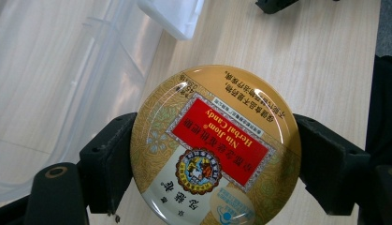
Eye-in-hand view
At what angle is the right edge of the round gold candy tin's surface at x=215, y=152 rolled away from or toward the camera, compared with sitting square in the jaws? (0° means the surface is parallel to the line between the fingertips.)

0 degrees.

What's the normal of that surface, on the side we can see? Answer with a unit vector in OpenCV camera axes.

x=0.01, y=-0.07, z=-1.00

